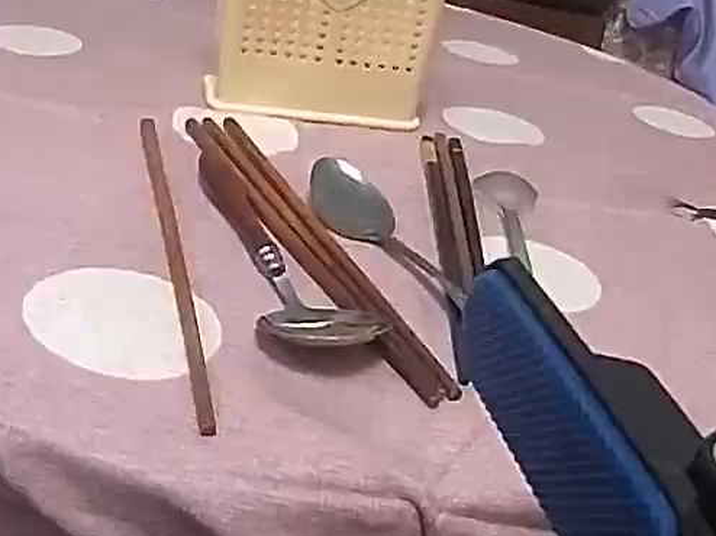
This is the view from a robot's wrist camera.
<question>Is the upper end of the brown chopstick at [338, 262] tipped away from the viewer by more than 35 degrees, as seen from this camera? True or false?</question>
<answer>True</answer>
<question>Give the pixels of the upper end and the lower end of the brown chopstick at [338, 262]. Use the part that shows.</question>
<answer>[221, 124] and [453, 400]</answer>
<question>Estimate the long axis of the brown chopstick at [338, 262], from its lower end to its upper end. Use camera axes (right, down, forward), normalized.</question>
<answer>(-0.45, -0.51, 0.73)</answer>
